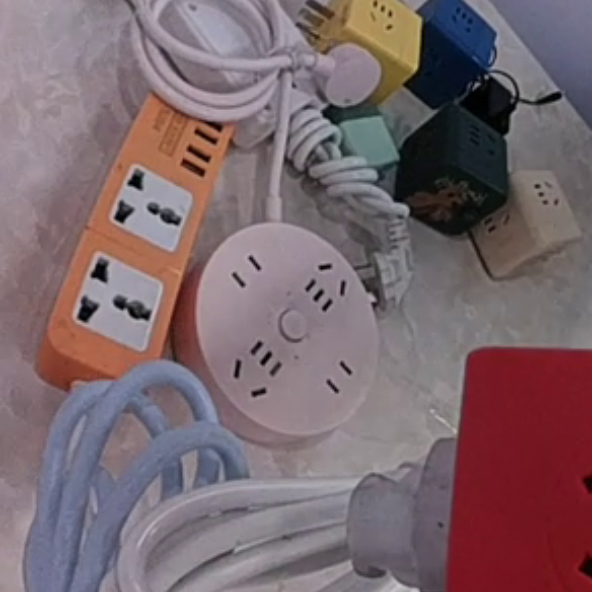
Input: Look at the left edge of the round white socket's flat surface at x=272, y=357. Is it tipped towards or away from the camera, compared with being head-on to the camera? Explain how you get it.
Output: Normal (right, down, forward): (0.50, -0.28, -0.82)
Result: towards the camera
